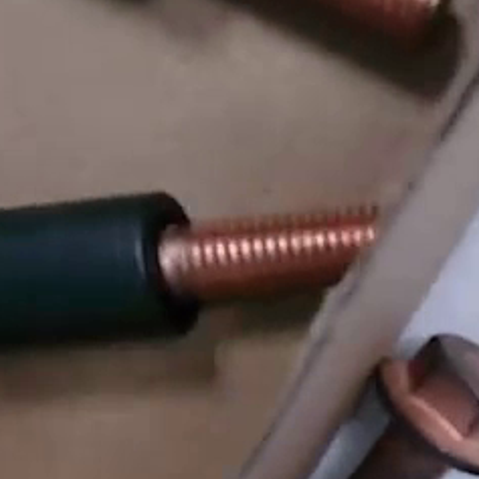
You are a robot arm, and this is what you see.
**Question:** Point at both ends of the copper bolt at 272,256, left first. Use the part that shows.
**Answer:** 161,275 and 379,237

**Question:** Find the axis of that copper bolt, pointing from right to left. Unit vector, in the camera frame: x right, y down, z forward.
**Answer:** x=-0.98, y=0.19, z=0.11

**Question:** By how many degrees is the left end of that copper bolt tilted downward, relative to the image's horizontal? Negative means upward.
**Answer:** 10

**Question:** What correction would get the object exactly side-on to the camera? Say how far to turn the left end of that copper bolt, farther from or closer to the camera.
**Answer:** turn it closer to the camera by 5°

